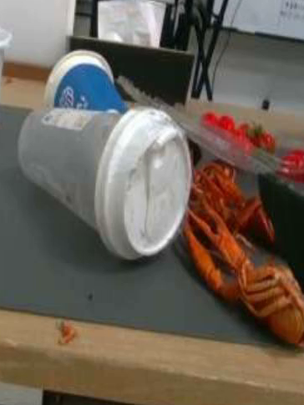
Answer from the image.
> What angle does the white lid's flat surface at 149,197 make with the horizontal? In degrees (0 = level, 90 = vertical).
83 deg
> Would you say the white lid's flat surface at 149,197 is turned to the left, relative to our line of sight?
no
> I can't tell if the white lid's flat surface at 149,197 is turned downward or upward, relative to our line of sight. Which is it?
down
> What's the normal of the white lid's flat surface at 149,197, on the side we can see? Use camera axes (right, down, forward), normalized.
[0.74, 0.26, -0.62]
